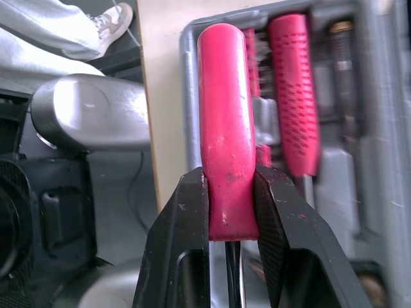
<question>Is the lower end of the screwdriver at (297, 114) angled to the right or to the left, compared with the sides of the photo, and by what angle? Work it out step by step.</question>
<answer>Ends: lower (306, 207); upper (286, 14)
Result: 6° right.</answer>
